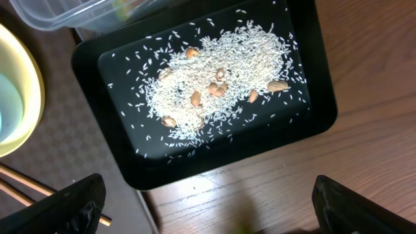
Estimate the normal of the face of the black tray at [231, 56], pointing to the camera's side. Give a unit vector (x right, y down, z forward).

x=0.04, y=0.22, z=-0.98

